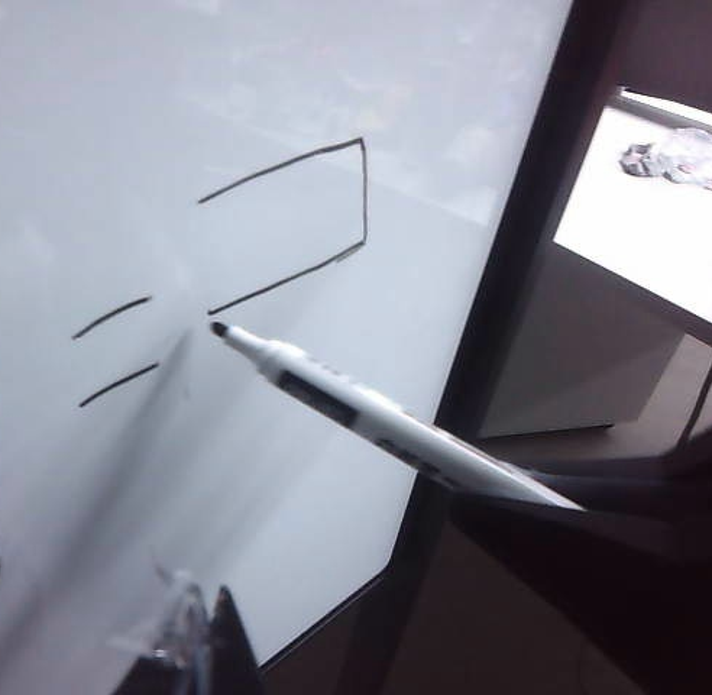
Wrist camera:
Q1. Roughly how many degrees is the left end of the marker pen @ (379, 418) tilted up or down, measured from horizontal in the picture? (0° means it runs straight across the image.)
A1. 29° up.

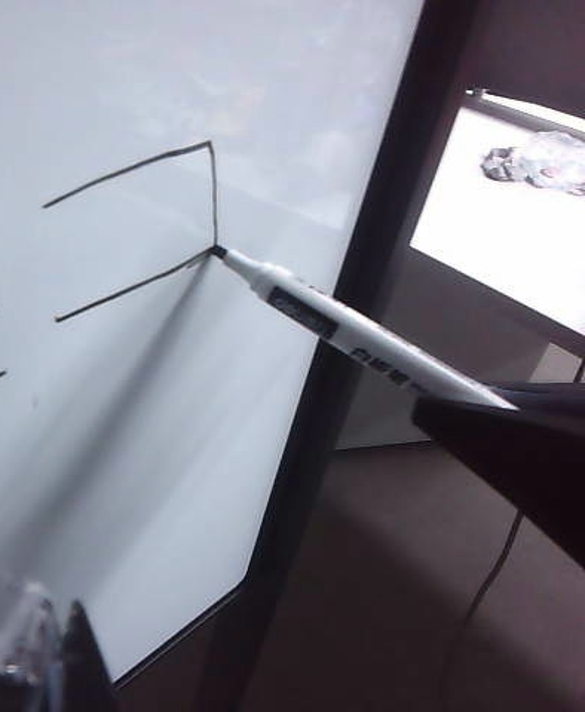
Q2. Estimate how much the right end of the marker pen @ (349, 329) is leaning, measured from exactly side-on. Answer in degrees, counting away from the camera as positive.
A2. -3

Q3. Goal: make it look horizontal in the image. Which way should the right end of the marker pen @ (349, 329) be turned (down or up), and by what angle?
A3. Turn it 31° up.

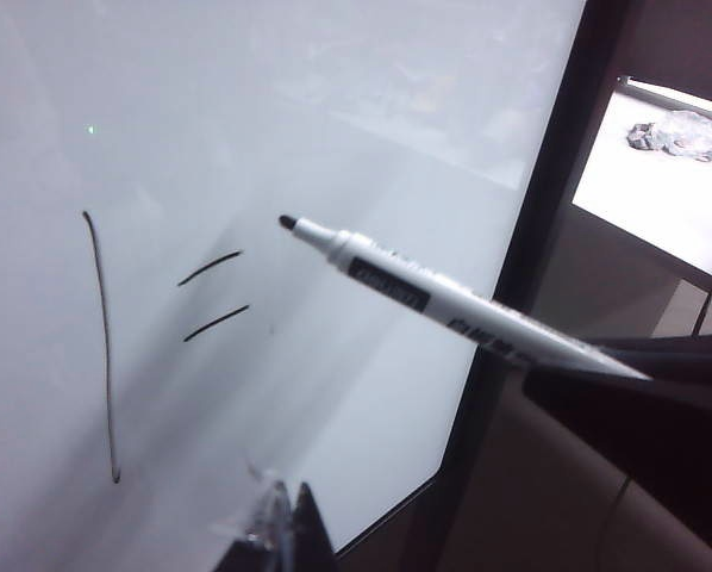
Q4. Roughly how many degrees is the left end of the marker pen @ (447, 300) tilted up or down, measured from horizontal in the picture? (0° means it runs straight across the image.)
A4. 26° up.

